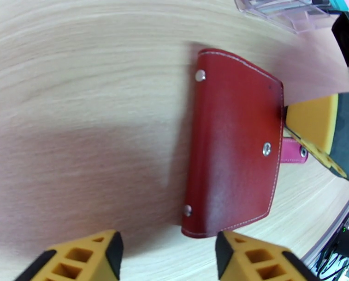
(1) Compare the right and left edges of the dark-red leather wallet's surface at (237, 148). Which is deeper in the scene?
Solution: Right.
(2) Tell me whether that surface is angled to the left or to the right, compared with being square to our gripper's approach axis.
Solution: Right.
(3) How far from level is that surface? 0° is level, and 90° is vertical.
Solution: 1 deg.
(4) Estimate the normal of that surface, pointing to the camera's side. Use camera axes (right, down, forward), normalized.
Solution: (0.38, 0.05, -0.92)
